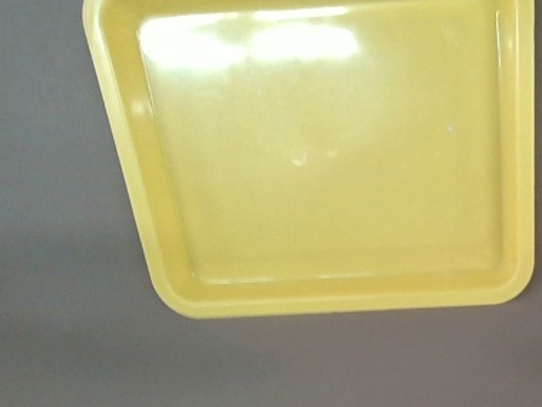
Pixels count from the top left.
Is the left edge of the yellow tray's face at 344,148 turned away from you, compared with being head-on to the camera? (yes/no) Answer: Yes
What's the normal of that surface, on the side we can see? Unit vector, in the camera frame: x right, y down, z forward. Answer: [-0.31, 0.15, -0.94]
